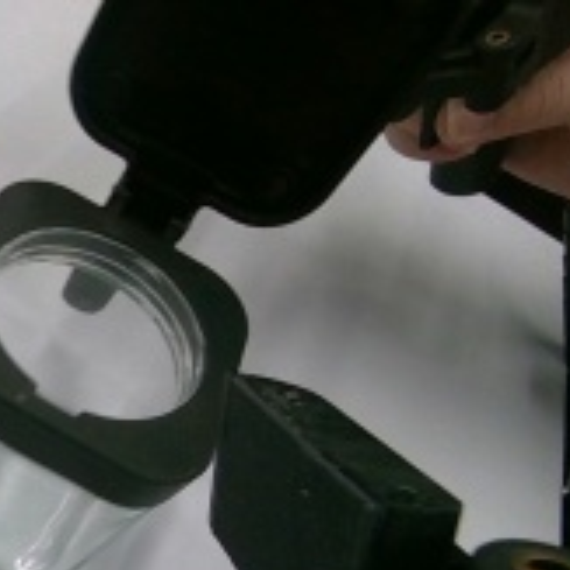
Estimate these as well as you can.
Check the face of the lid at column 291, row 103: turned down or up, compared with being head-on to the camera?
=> Down
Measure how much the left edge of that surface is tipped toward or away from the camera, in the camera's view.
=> Away by 1 deg
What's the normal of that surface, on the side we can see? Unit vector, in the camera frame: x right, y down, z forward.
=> x=-0.02, y=0.46, z=-0.89
